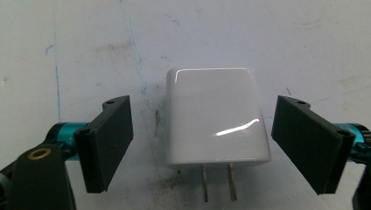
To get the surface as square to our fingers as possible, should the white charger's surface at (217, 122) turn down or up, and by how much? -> turn it 43° down
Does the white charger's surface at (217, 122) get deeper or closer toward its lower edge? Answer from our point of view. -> closer
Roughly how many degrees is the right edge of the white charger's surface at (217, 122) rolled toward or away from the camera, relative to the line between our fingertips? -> 0°
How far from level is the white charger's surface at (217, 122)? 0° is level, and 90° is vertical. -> 2°
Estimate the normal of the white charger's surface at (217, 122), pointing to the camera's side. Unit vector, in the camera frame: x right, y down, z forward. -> [0.00, -0.44, -0.90]
